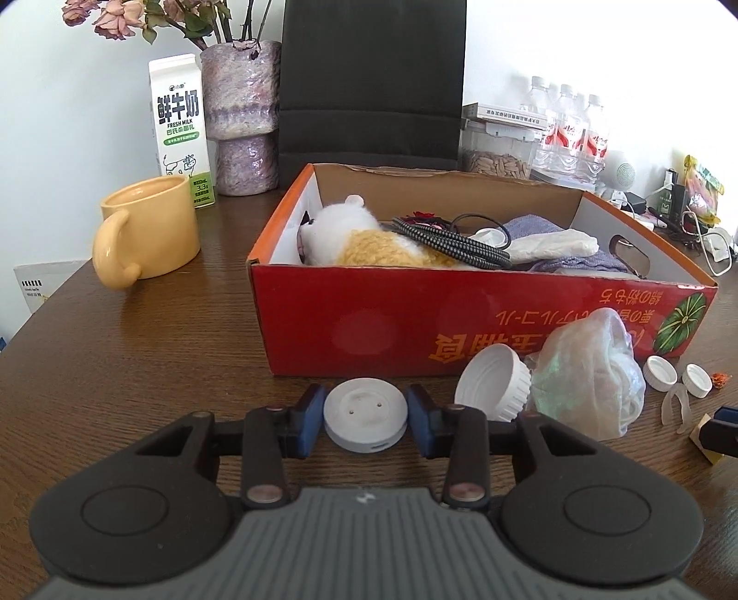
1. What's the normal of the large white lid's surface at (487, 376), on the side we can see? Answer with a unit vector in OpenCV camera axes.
(-0.74, -0.61, -0.30)
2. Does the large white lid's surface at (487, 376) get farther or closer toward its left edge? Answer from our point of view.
farther
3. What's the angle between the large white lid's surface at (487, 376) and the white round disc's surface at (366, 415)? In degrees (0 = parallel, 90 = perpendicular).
48°
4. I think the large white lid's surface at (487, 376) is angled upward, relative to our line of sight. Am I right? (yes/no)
yes
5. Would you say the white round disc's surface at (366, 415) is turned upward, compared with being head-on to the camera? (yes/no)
yes
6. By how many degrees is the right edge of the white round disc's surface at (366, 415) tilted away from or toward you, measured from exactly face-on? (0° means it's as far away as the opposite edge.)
1° toward me
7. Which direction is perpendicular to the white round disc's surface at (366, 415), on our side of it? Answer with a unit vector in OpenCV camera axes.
(-0.01, -0.76, -0.65)
